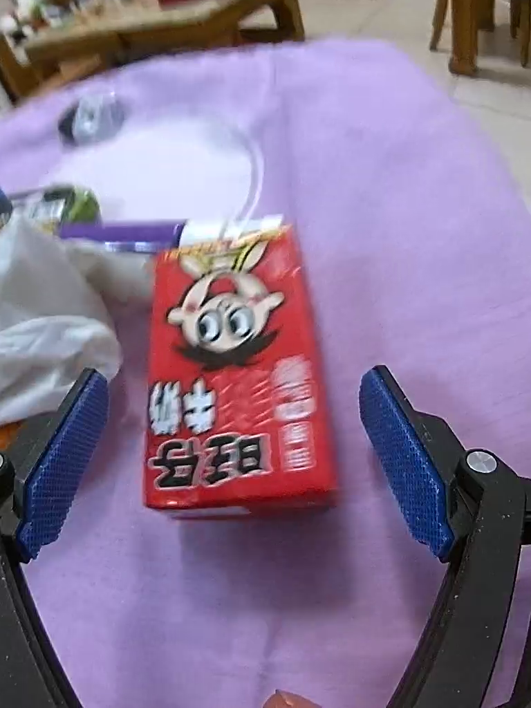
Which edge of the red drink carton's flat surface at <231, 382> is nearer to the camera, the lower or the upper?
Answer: lower
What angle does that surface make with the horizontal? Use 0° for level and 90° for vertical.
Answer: 3°
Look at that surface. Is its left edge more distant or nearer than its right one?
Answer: more distant
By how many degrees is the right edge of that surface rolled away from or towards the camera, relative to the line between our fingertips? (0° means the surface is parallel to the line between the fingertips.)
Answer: 15° towards
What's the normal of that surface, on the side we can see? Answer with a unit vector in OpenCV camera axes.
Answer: (-0.18, -0.42, -0.89)
